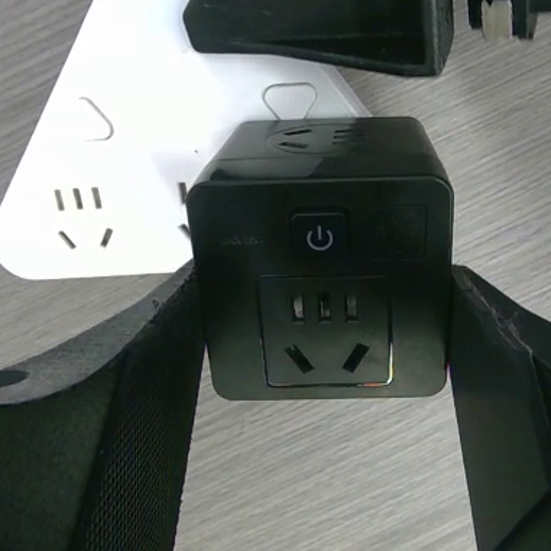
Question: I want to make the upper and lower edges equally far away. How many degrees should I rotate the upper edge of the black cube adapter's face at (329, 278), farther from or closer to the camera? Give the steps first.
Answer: Normal (right, down, forward): [-0.13, 0.43, -0.89]
Result: turn it 26 degrees farther from the camera

